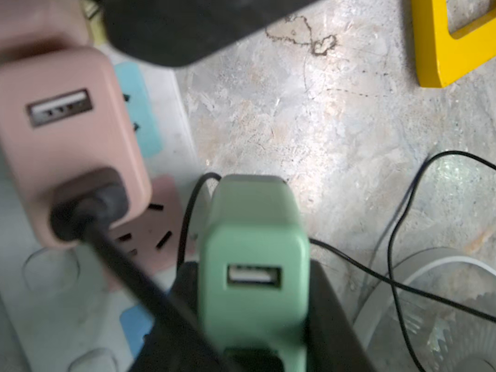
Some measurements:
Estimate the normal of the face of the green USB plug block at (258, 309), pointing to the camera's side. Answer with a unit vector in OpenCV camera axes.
[0.02, 0.40, -0.91]
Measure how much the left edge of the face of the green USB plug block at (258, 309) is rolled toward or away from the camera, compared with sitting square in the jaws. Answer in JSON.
{"direction": "toward", "degrees": 1}
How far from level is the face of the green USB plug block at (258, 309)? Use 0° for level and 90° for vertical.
17°
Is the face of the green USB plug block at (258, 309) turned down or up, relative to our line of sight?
down
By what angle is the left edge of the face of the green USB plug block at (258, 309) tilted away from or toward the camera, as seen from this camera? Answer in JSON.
{"direction": "toward", "degrees": 3}
